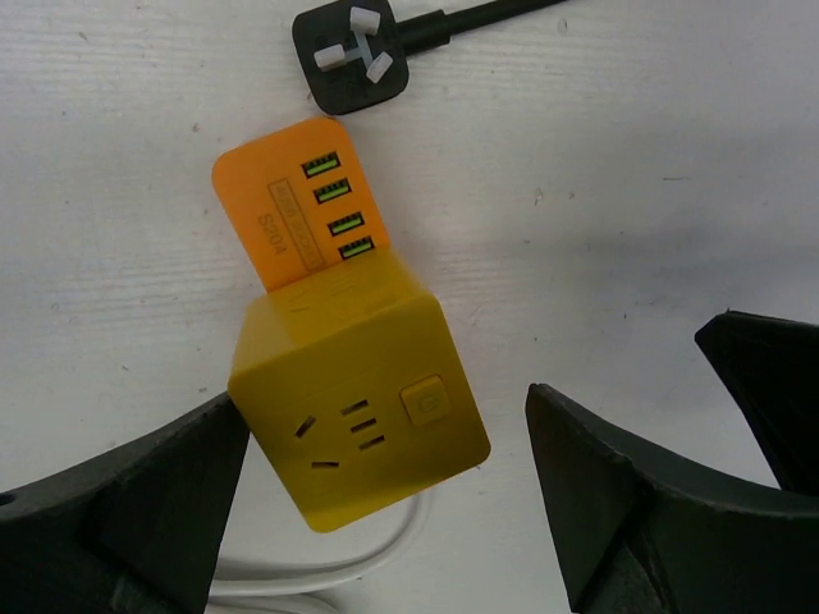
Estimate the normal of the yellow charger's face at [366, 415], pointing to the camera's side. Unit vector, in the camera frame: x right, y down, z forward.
(0.15, 0.32, -0.93)
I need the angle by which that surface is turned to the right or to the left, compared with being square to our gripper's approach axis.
right by 10°
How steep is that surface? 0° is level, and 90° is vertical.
2°
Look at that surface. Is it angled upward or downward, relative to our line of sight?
down
